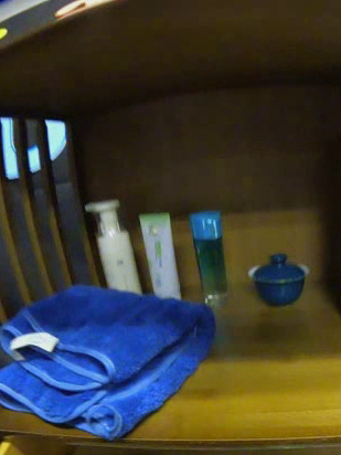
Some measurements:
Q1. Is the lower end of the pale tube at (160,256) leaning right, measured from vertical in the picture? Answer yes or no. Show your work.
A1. Ends: lower (168,300); upper (153,212)
Result: yes

